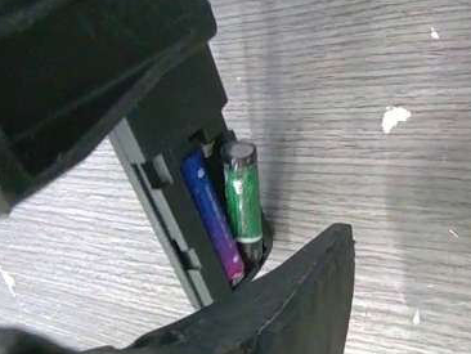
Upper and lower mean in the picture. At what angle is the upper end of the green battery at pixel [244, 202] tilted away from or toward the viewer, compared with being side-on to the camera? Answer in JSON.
{"direction": "toward", "degrees": 29}
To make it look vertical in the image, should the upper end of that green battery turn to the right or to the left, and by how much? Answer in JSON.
{"turn": "right", "degrees": 6}
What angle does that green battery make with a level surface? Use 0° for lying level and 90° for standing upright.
10 deg
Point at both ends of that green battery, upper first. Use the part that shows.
[238, 141] and [250, 264]
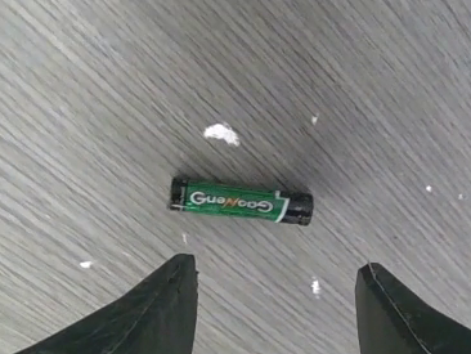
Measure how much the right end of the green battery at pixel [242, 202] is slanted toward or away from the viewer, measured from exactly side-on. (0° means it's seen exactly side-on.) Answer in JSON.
{"direction": "away", "degrees": 6}
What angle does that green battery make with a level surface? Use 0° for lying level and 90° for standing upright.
0 deg
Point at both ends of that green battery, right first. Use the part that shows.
[312, 210] and [170, 194]
